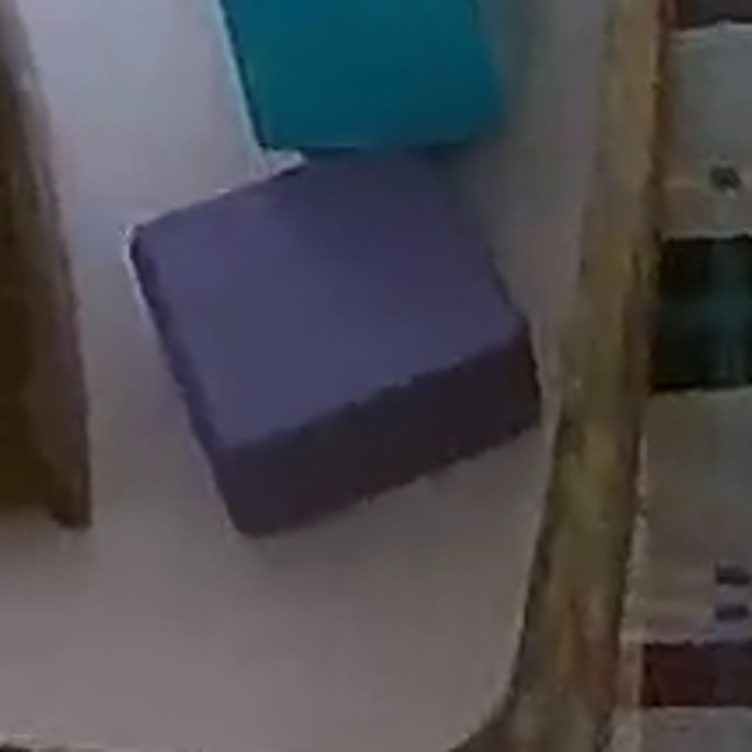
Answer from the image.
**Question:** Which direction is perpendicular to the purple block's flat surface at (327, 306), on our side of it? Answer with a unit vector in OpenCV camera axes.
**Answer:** (-0.16, -0.54, -0.83)

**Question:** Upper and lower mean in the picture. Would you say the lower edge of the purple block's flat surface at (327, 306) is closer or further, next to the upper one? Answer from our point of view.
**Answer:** closer

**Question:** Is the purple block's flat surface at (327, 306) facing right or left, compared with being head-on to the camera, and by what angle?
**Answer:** 12° left

